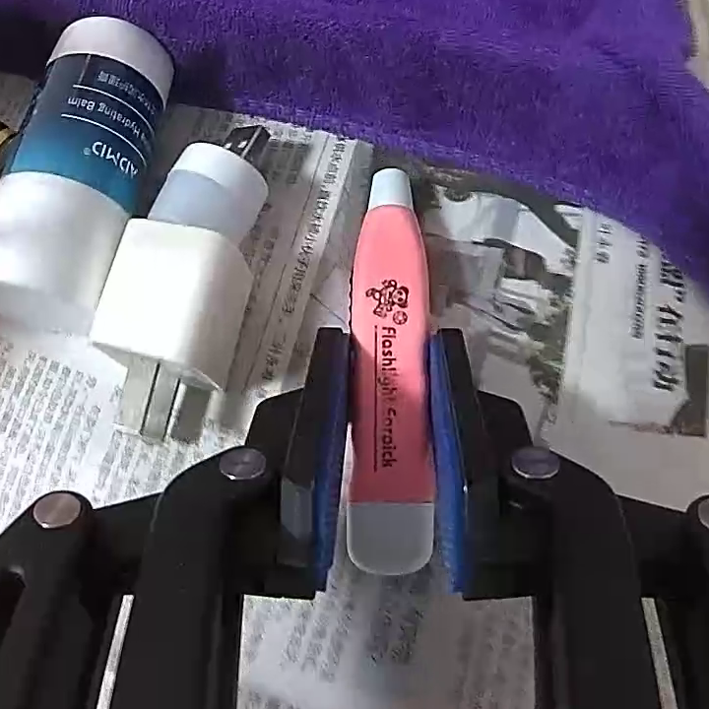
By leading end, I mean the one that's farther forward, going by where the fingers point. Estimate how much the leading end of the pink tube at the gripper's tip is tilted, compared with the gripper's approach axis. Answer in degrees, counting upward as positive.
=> 46
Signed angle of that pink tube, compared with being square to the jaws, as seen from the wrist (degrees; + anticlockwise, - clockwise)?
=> 1
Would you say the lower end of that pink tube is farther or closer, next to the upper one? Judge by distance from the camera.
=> Closer
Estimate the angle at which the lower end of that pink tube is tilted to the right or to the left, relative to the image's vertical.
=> 1° to the right
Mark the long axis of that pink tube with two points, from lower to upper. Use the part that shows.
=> (x=393, y=574) and (x=389, y=169)
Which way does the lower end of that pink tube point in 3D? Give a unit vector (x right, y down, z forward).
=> x=-0.01, y=0.97, z=-0.24
